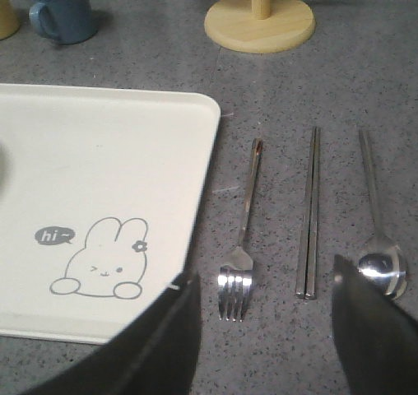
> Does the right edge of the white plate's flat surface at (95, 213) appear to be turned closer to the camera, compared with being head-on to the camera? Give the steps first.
Normal (right, down, forward): (-0.11, -0.63, -0.77)
Result: Yes
